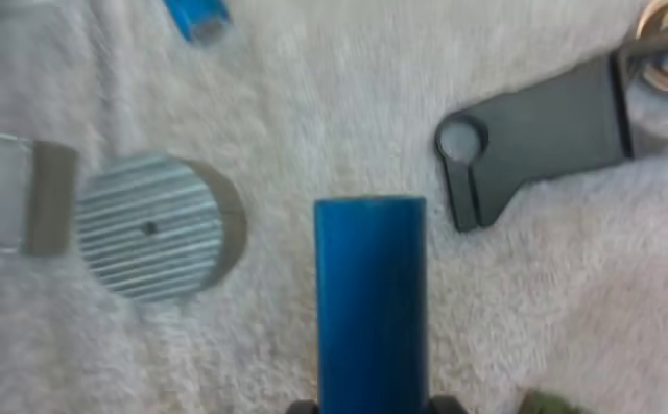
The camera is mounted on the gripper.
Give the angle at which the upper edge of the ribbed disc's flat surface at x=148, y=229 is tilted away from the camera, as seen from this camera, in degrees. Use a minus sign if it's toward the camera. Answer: -6
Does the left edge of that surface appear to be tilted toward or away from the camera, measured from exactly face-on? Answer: Away
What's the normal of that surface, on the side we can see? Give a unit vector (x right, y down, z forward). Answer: x=-0.14, y=0.06, z=-0.99
